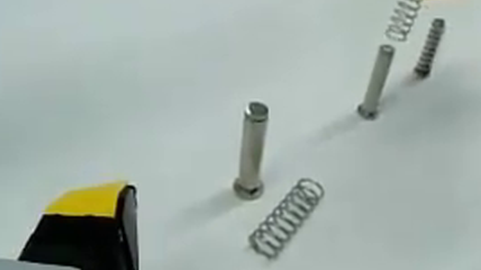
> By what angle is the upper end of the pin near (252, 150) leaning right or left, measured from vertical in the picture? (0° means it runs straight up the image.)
6° right
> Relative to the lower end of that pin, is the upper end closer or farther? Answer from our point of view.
Closer
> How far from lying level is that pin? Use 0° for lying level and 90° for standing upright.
87°
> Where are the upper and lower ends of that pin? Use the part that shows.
(258, 101) and (247, 199)
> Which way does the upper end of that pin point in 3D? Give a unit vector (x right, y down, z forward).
[0.08, -0.71, -0.70]
